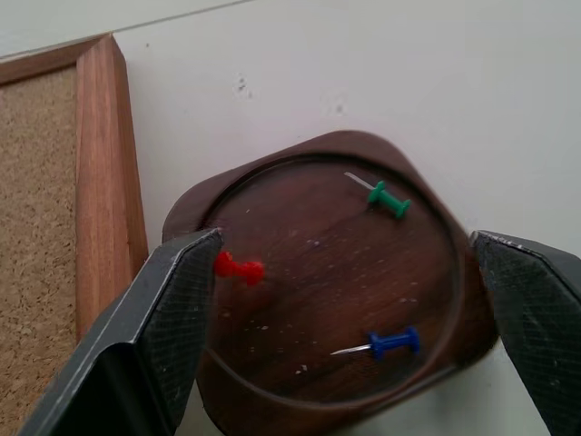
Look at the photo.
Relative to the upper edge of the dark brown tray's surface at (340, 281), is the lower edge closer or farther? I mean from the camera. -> Closer.
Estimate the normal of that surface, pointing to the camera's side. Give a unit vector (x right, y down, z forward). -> [-0.07, -0.53, -0.85]
